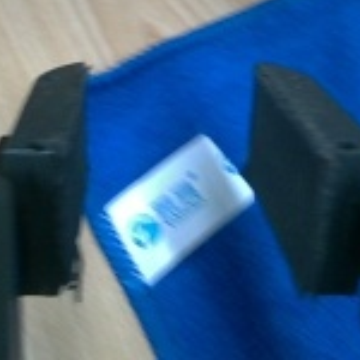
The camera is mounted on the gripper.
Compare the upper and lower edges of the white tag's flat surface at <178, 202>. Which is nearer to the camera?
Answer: Lower.
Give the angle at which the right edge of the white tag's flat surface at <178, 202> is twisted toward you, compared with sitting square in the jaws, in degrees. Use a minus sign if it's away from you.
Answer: 4
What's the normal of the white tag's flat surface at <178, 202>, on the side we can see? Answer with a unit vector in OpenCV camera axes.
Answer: [0.04, -0.29, -0.96]
